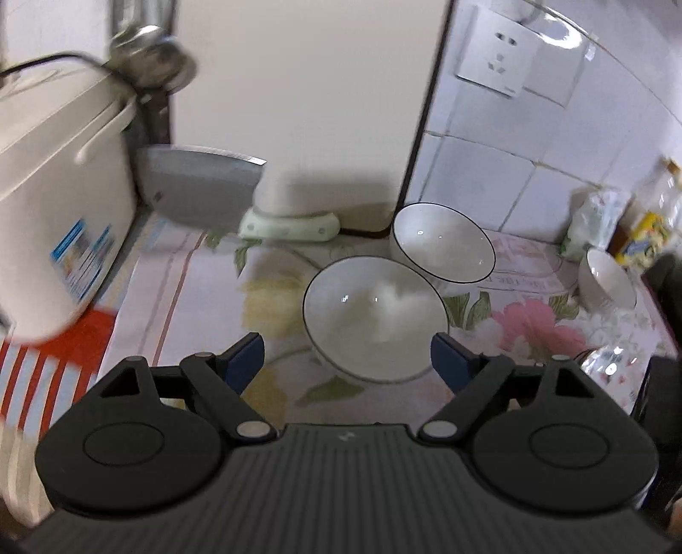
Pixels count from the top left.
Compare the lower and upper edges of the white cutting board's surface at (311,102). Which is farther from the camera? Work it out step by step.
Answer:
Normal (right, down, forward): (0.02, 0.69, -0.72)
Result: The lower edge
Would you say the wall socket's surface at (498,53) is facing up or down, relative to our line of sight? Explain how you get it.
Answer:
Normal (right, down, forward): (0.03, 0.78, -0.62)
Result: Down
